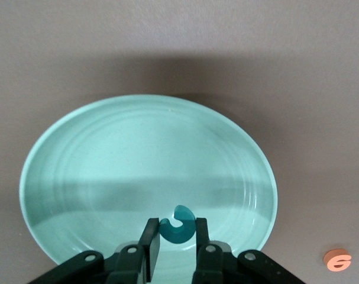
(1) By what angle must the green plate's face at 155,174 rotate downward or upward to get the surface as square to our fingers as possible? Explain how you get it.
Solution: Normal (right, down, forward): x=-0.01, y=0.39, z=-0.92
Fingers: x=0.05, y=-0.08, z=1.00
Result: Turn it up by 19 deg.
